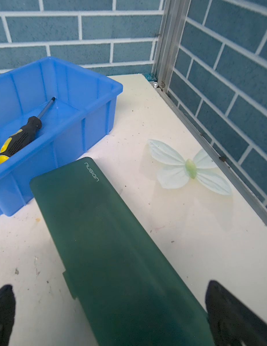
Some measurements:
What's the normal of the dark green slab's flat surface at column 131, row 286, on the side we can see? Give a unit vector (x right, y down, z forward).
(0.18, -0.68, -0.71)
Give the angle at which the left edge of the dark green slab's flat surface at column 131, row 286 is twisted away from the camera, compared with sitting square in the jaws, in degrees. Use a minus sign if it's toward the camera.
-4
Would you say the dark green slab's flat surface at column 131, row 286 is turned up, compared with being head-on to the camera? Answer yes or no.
yes
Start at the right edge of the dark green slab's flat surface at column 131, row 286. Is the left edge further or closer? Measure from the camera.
closer
